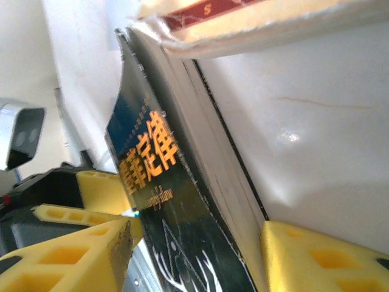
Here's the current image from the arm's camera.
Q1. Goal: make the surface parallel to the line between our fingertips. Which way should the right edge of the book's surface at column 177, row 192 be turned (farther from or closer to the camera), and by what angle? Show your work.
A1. Normal (right, down, forward): x=-0.80, y=0.27, z=-0.54
Line between the fingertips: x=1.00, y=0.01, z=0.00
Result: Turn it farther from the camera by 52°

